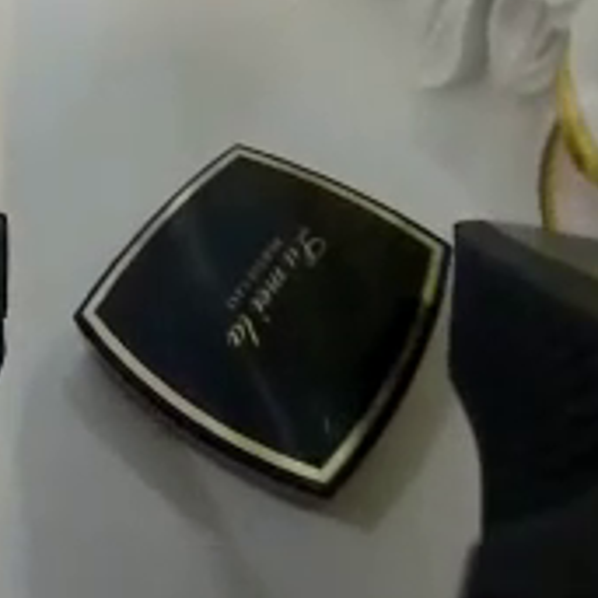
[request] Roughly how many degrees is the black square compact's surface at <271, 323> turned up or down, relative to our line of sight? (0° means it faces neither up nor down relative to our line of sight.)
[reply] Up by 22°.
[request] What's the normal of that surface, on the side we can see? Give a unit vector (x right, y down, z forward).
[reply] [0.03, -0.41, -0.91]
